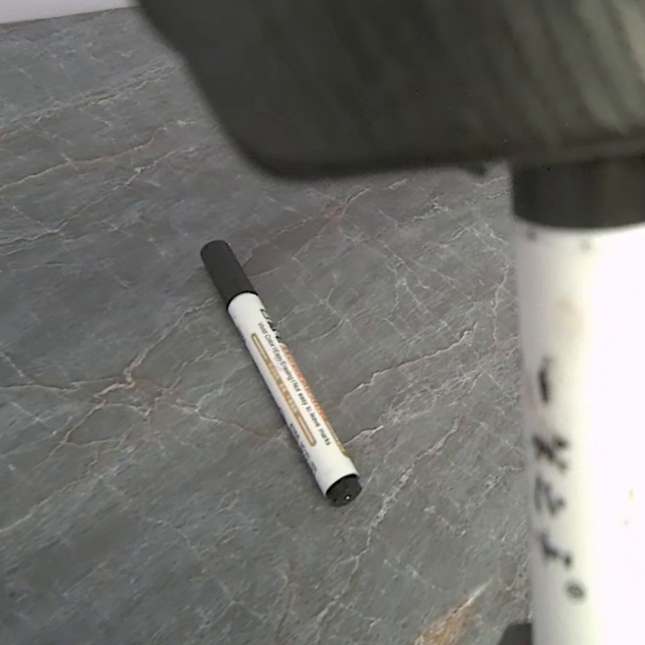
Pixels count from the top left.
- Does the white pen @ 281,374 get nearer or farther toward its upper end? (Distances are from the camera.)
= farther
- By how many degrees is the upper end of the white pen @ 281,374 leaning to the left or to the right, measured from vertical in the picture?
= to the left by 28 degrees
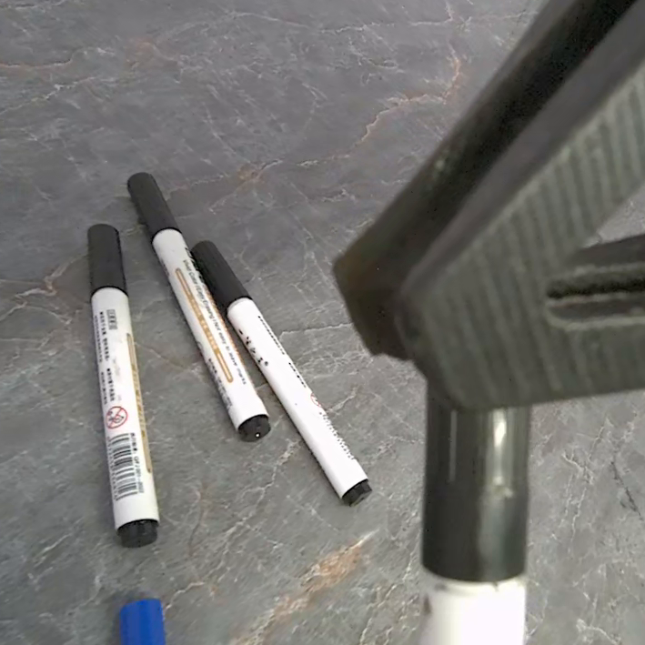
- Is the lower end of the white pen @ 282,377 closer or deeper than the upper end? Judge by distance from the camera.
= closer
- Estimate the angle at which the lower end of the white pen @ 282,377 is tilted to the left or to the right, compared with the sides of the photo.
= to the right by 33 degrees
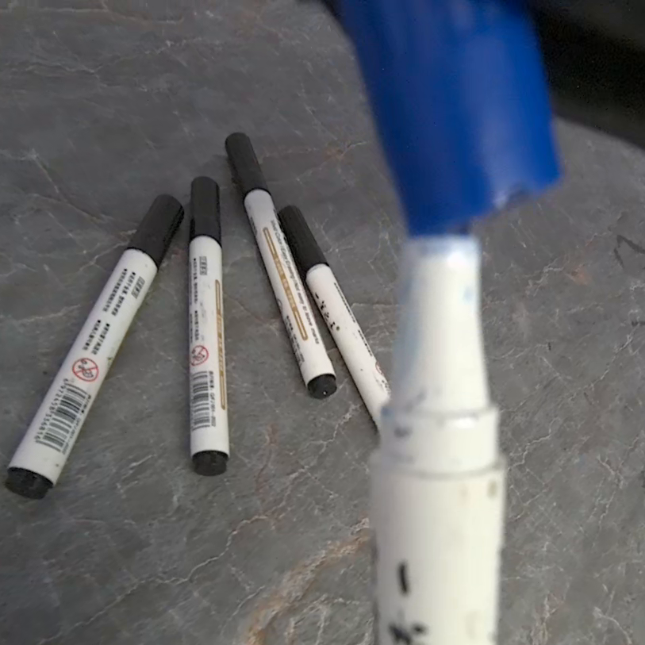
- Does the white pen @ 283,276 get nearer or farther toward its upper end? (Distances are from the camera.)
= farther
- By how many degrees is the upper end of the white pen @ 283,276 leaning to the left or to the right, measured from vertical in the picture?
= to the left by 19 degrees
